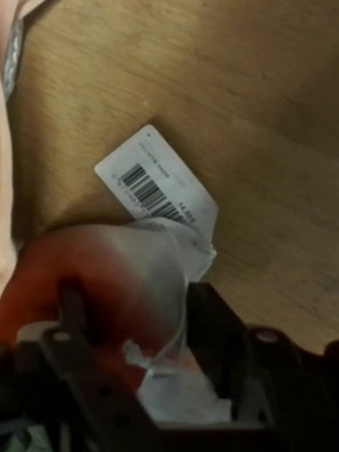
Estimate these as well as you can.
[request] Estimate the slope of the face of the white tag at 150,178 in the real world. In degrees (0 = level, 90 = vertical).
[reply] 20 degrees
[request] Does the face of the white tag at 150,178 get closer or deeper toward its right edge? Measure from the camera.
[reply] closer
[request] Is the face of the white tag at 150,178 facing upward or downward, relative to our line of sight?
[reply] down
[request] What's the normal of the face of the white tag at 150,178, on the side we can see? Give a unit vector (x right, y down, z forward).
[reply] (-0.30, 0.29, -0.91)
